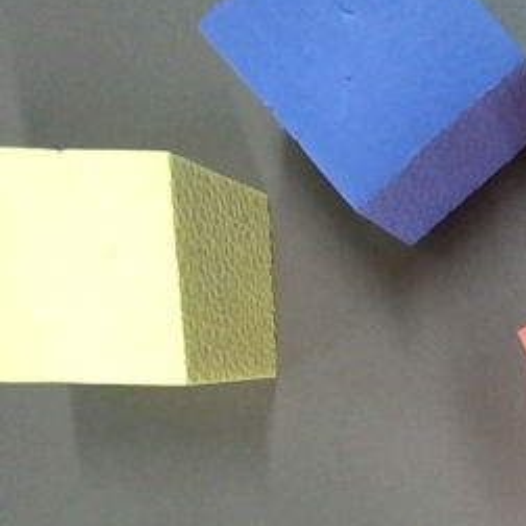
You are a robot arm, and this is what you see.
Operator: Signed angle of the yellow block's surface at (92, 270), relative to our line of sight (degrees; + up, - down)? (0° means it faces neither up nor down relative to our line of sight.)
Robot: 3
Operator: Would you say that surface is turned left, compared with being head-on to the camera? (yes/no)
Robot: yes
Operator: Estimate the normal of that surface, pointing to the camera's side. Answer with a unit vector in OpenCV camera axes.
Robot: x=-0.37, y=-0.08, z=-0.93
